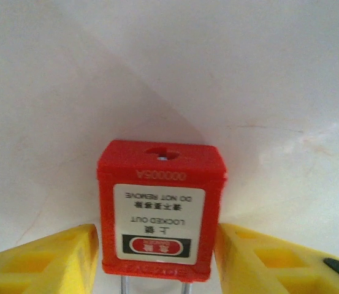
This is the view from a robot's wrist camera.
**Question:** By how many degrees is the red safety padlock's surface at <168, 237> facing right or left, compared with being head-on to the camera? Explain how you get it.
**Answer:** Normal (right, down, forward): [0.02, 0.40, -0.92]
Result: 1° right

